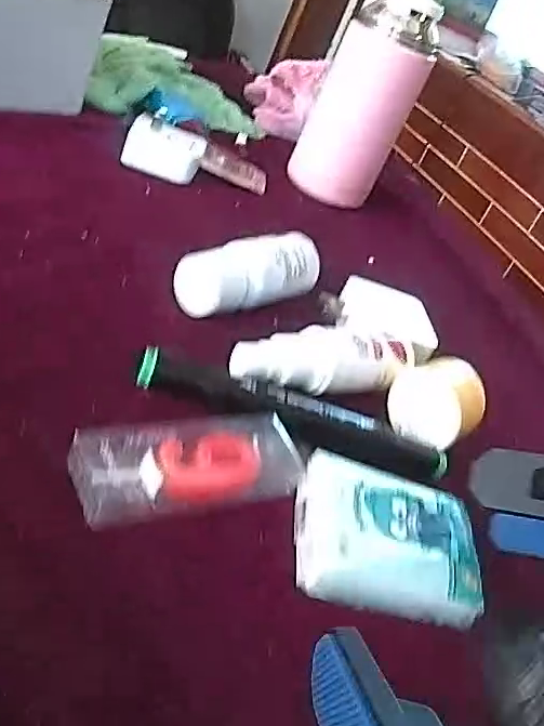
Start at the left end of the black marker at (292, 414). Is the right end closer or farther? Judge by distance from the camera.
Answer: Farther.
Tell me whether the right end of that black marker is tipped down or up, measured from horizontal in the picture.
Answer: Down.
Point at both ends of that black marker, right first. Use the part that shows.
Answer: (444, 471) and (139, 360)
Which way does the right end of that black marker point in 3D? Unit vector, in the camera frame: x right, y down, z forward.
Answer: [0.92, 0.33, 0.21]
